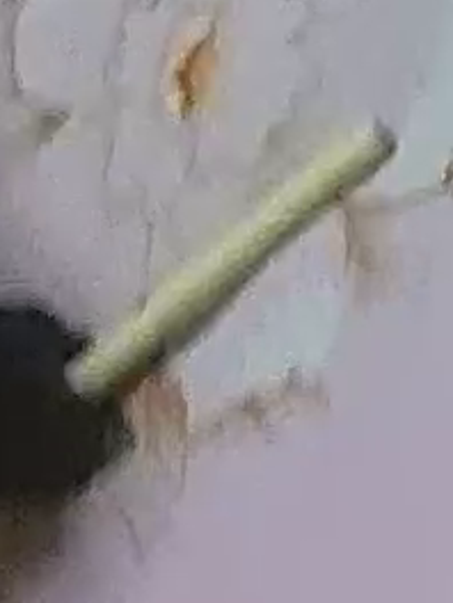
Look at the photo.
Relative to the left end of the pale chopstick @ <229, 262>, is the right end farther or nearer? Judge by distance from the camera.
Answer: nearer
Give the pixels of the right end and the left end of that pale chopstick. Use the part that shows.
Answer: <387, 129> and <78, 399>
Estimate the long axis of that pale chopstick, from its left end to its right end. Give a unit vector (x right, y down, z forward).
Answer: (0.74, -0.60, -0.29)
